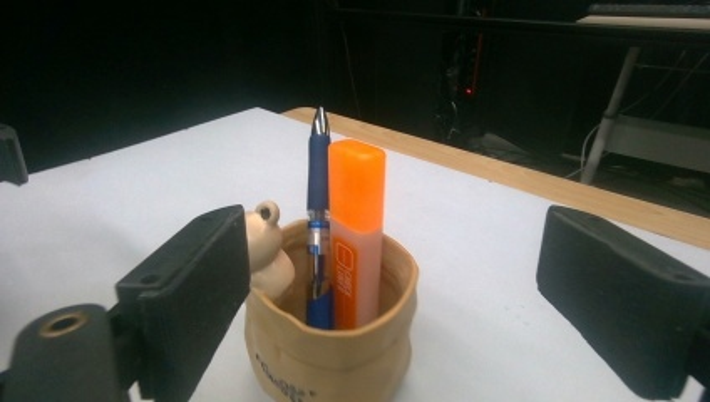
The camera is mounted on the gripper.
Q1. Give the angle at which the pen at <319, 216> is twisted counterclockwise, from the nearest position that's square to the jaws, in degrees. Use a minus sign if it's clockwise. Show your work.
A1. Ends: upper <318, 106>; lower <320, 329>
Axis, lower to upper (right, down, forward): x=-0.02, y=-0.99, z=0.10
Fingers: x=0.00, y=-0.31, z=0.95
Result: 1

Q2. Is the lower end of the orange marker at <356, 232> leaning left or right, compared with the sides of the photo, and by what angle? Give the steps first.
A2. Ends: lower <355, 329>; upper <358, 139>
Result: Left by 1 degree

